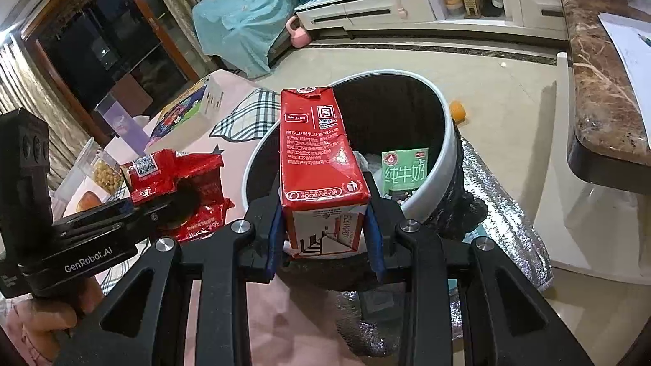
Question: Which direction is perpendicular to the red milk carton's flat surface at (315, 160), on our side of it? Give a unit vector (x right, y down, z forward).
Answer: x=-0.01, y=-0.65, z=-0.76

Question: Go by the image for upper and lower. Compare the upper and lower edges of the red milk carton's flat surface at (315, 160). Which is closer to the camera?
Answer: the lower edge

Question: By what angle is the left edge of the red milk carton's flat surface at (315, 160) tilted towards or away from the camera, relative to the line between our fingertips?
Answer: away from the camera by 1°

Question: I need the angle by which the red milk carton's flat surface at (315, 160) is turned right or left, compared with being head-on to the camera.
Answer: left by 3°

